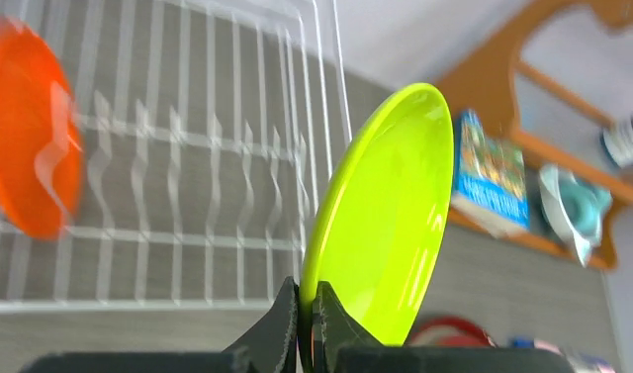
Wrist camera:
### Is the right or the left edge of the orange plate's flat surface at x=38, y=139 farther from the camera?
the right edge

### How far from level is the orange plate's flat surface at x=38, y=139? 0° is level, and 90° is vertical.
71 degrees

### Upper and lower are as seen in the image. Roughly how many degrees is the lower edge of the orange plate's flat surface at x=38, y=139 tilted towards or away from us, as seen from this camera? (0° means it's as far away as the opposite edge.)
away from us by 7 degrees

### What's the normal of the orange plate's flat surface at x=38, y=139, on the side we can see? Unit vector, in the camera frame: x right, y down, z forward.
x=0.99, y=0.12, z=0.09

